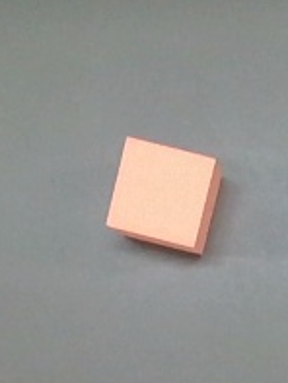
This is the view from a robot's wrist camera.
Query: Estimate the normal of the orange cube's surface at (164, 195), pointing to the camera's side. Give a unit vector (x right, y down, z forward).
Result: (-0.14, -0.16, -0.98)
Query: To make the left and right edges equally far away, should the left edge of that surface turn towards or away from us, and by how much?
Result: turn it towards us by 7°
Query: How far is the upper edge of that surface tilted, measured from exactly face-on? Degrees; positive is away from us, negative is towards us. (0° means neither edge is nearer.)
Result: 9
